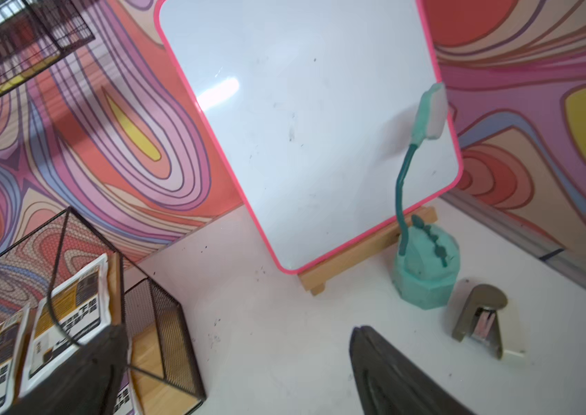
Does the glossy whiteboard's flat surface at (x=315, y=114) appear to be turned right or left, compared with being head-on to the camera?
right
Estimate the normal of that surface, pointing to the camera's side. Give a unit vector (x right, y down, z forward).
[0.28, 0.21, -0.94]
